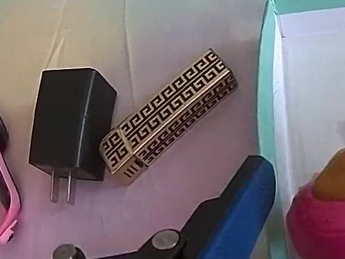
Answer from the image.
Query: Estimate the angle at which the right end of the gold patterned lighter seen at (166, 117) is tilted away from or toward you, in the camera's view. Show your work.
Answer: Ends: right (227, 67); left (107, 169)
Axis, left to right (right, down, forward): [0.78, -0.63, -0.05]
Result: Toward by 2 deg.
